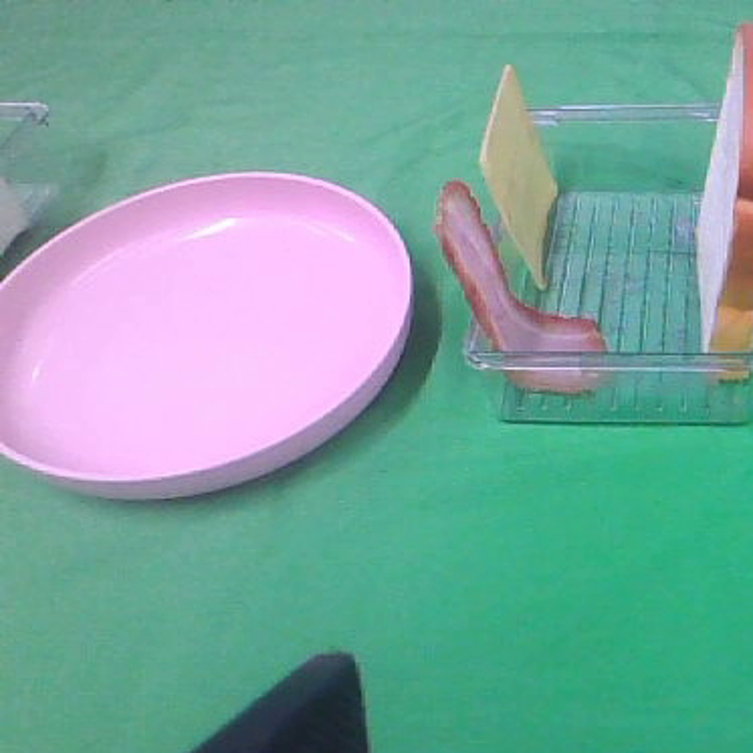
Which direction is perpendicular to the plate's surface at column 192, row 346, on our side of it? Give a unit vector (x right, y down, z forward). x=-0.22, y=-0.68, z=-0.70
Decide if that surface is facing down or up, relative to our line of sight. up
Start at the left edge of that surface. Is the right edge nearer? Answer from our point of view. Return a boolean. true
